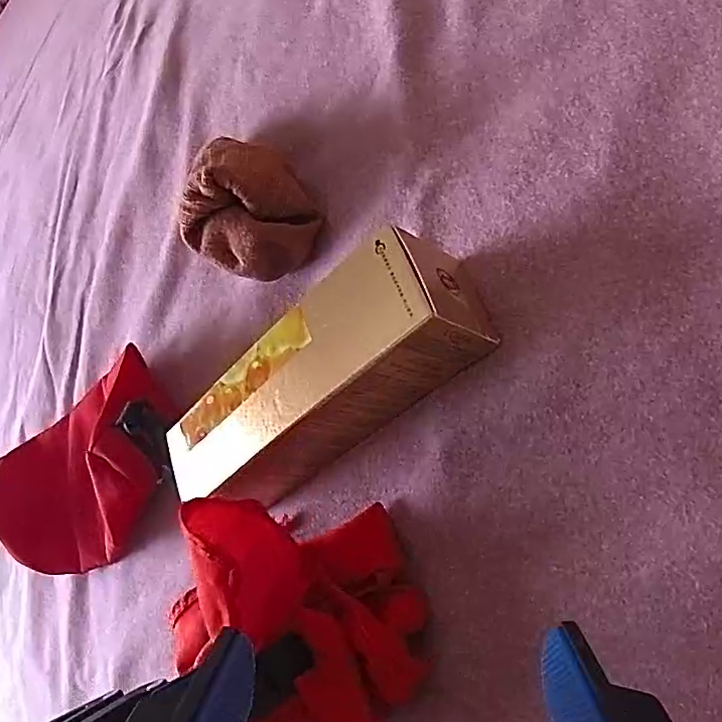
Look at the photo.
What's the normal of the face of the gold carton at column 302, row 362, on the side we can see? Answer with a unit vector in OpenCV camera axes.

[-0.64, -0.15, -0.76]

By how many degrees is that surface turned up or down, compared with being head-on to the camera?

up by 11 degrees

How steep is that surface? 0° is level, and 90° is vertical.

2 degrees

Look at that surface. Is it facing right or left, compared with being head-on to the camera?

left

